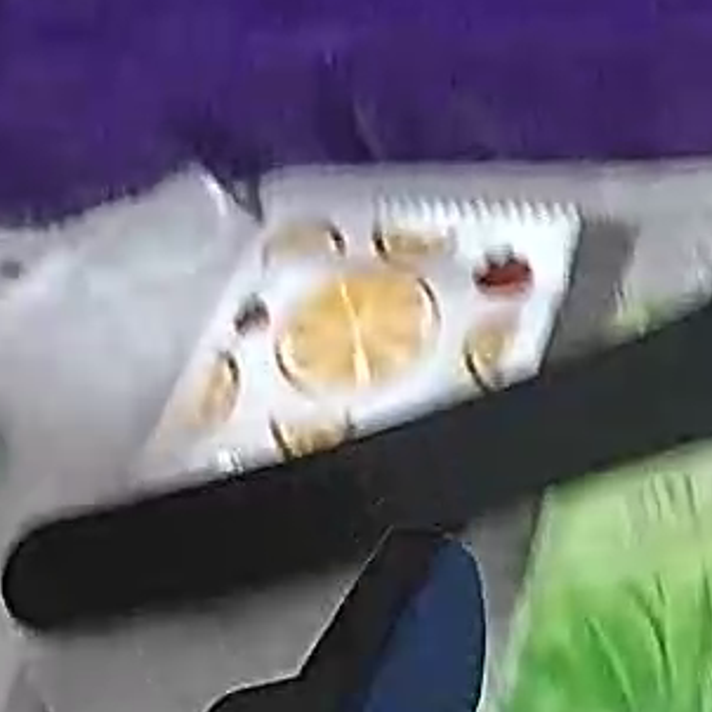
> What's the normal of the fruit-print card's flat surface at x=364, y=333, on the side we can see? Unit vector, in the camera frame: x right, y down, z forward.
(-0.35, -0.57, -0.74)
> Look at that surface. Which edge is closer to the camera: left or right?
Right.
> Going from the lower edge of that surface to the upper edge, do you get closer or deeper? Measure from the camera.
Deeper.
